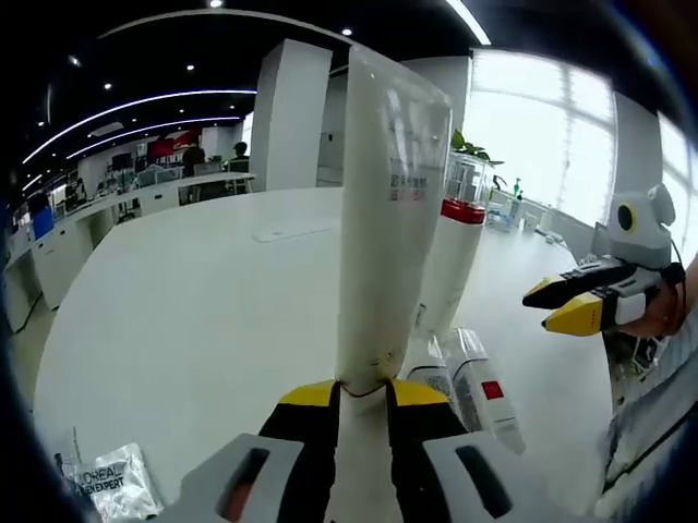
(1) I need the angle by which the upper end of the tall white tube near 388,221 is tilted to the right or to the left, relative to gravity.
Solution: 2 deg left
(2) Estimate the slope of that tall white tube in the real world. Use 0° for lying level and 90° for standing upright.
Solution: 87 deg
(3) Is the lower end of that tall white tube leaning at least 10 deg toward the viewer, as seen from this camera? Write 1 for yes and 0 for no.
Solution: 0
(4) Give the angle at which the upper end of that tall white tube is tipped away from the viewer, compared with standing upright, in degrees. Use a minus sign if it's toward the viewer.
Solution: 1
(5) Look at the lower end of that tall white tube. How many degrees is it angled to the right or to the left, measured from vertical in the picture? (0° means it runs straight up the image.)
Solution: 6 deg left
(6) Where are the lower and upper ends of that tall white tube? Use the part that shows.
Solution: 365,396 and 401,48
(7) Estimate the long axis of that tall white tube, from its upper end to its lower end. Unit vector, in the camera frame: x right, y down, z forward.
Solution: x=-0.04, y=0.91, z=0.40
